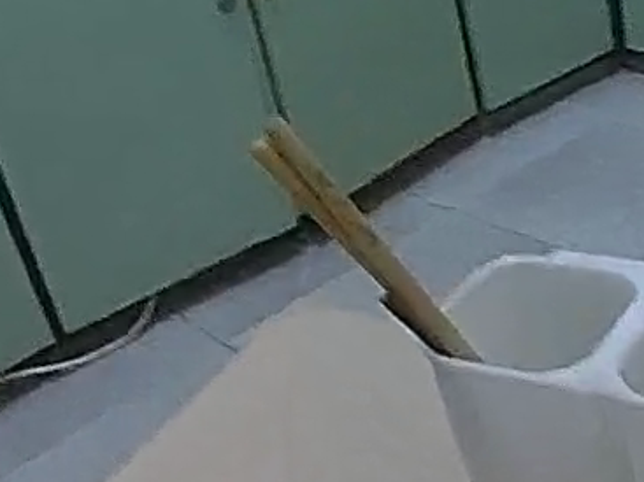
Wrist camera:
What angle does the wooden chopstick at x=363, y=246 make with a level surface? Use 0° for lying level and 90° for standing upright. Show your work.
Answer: Ends: upper x=261, y=129; lower x=467, y=363
Axis, lower to upper (right, down, forward): x=-0.63, y=-0.70, z=-0.35
Up: x=-0.26, y=-0.86, z=-0.44
Result: 66°
